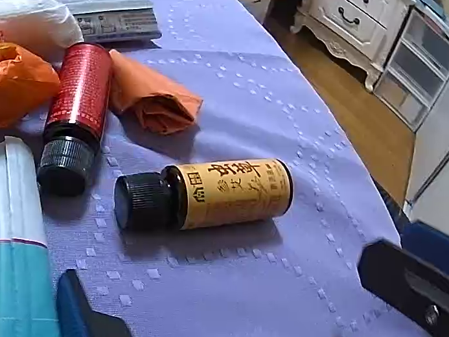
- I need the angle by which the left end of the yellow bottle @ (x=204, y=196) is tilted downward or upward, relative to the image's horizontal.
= 7° down
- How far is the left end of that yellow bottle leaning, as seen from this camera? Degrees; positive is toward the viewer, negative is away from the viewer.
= 24
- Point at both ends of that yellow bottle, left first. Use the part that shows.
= (x=114, y=206) and (x=293, y=185)
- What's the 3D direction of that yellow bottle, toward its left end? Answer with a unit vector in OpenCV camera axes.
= x=-0.89, y=0.09, z=-0.44
